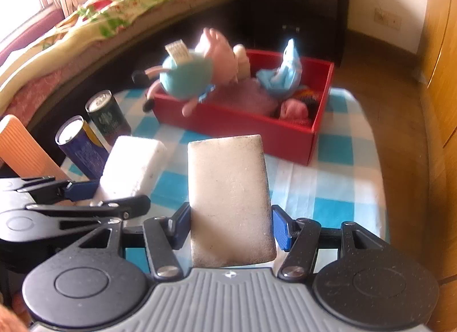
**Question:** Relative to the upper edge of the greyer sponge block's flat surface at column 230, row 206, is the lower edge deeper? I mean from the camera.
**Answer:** no

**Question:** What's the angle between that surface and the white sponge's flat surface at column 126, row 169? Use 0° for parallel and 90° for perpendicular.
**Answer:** 7°

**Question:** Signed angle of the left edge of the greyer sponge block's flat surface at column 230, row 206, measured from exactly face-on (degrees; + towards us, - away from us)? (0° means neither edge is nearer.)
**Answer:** -4

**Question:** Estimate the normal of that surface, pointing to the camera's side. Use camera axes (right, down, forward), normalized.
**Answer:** x=-0.07, y=-0.37, z=-0.93

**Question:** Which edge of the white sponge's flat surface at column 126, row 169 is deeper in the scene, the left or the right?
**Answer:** the left edge

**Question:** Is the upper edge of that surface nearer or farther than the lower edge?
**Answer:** farther

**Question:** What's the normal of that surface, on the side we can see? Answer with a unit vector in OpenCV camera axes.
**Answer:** x=-0.20, y=-0.40, z=-0.90

